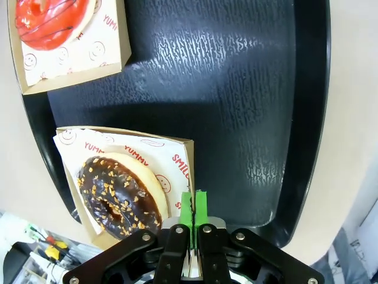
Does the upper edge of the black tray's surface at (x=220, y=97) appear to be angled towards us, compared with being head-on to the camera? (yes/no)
yes
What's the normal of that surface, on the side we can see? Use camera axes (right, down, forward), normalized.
(-0.19, 0.47, -0.86)
